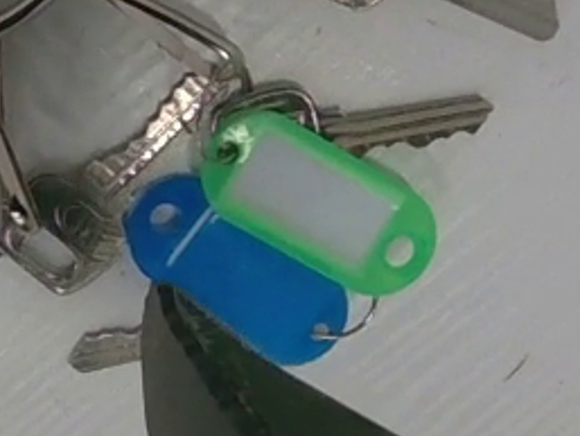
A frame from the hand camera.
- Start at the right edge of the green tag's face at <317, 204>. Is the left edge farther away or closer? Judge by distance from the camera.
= Closer.
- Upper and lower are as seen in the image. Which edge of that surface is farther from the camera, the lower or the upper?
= The lower edge.
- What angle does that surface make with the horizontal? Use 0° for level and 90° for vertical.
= 6 degrees.
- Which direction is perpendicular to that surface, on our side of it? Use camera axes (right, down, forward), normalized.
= [0.28, 0.31, -0.91]
